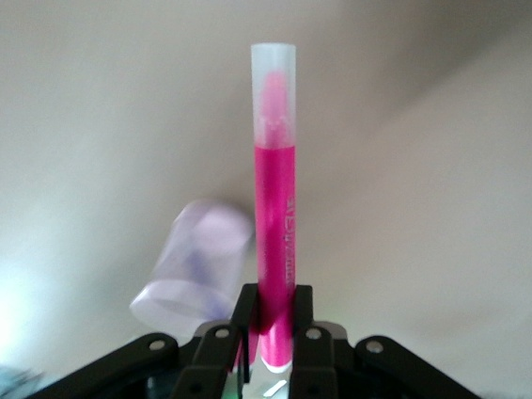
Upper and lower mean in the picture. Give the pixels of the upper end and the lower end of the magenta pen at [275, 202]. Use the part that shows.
[273, 43] and [278, 372]
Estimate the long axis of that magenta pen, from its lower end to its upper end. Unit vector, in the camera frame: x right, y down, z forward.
x=-0.02, y=-0.94, z=-0.33
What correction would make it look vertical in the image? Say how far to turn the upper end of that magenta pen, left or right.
turn it right by 1°
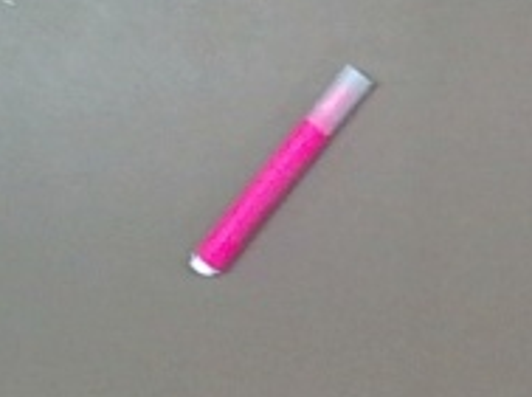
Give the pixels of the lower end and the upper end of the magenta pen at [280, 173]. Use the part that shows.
[199, 274] and [362, 72]
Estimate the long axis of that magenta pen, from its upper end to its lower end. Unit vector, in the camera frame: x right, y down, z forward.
x=-0.62, y=0.78, z=0.10
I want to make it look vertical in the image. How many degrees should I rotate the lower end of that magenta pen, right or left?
turn it right by 39°
